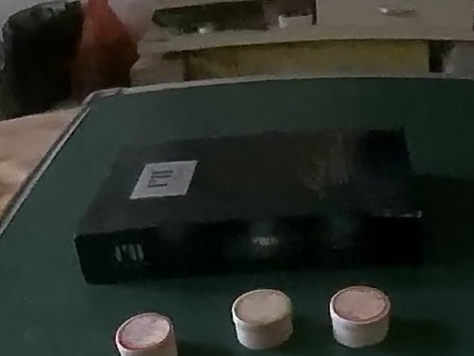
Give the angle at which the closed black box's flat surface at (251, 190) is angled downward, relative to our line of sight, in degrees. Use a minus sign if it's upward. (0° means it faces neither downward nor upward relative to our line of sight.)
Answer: -62
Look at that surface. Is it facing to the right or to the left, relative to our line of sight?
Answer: Left
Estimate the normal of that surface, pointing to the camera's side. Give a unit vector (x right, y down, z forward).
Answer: x=-0.11, y=-0.88, z=-0.45
